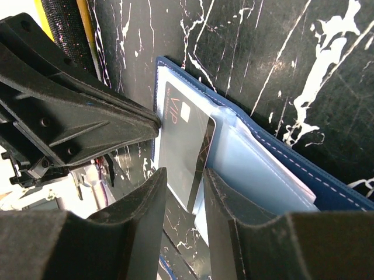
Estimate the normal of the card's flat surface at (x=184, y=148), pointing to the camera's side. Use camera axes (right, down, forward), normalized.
(-0.81, 0.24, -0.53)

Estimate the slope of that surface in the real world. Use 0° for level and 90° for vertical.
3°.

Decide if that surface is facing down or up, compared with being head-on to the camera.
Down.

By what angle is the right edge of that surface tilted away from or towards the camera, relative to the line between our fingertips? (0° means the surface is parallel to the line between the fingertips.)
54° towards the camera.

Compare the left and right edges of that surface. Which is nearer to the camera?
The right edge.

